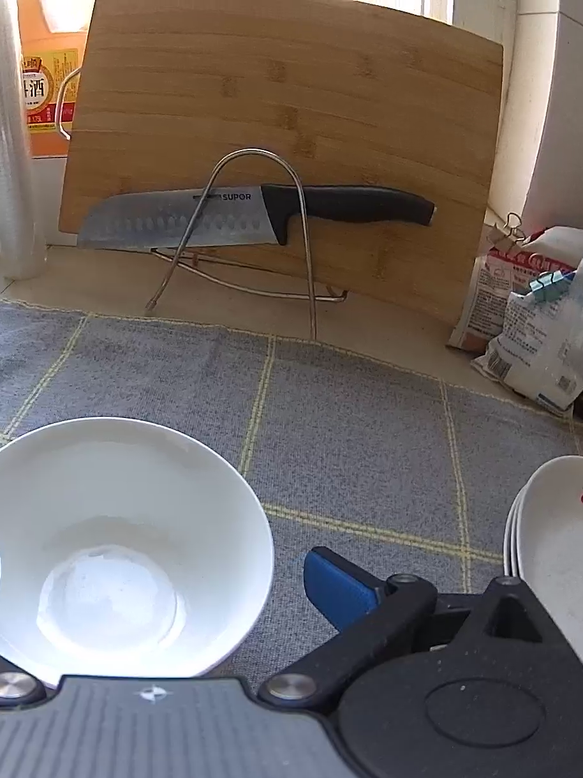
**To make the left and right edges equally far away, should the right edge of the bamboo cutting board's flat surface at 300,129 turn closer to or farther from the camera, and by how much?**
Turn it 5° farther from the camera.

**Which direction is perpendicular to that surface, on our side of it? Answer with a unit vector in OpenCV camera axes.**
(-0.11, 0.29, -0.95)

